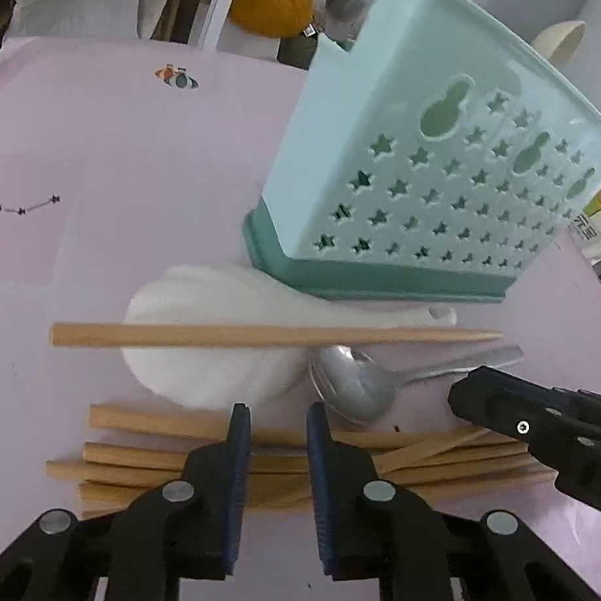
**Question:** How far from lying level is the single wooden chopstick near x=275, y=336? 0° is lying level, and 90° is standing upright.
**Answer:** 2°.

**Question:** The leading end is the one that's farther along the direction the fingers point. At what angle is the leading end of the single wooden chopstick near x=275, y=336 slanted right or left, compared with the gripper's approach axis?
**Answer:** 66° right.

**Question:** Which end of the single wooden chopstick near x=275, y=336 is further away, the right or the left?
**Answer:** The right end.

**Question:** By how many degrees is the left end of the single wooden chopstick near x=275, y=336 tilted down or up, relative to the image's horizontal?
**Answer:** 0°.

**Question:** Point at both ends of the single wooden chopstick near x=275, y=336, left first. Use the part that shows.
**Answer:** x=49, y=335 and x=501, y=334

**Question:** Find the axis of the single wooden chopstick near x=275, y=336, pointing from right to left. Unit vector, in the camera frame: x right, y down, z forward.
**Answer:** x=-0.88, y=-0.04, z=-0.48

